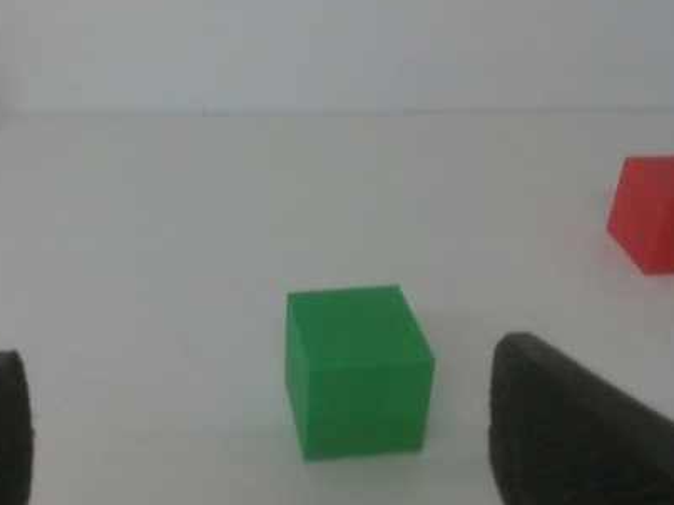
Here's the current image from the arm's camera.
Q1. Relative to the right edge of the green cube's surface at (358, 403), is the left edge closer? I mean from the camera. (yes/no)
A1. yes

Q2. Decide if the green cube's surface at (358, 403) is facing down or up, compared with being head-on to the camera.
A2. down

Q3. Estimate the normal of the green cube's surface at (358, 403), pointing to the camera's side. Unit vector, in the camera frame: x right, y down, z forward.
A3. x=0.17, y=0.56, z=-0.81

